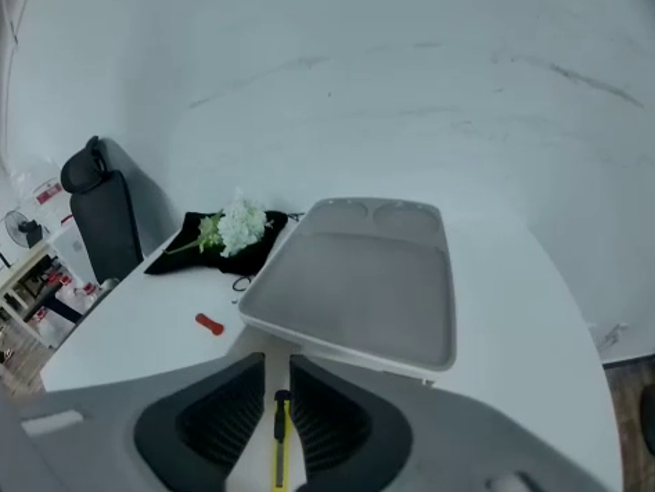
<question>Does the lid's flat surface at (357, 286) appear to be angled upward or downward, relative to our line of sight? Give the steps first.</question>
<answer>Normal (right, down, forward): (-0.08, -0.78, -0.62)
Result: Upward.</answer>
